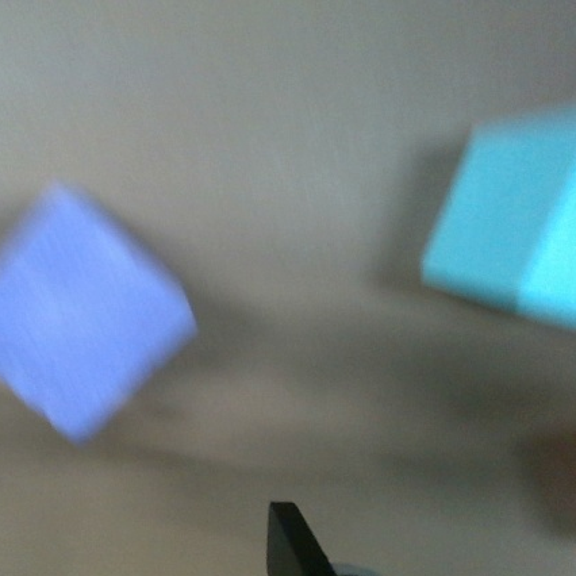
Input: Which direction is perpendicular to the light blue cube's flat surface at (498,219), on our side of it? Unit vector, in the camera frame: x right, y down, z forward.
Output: x=-0.92, y=-0.29, z=-0.25
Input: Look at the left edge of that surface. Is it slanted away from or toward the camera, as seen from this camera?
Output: Away
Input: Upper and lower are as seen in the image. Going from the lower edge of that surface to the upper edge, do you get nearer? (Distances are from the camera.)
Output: No
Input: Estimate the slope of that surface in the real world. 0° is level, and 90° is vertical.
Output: 87 degrees
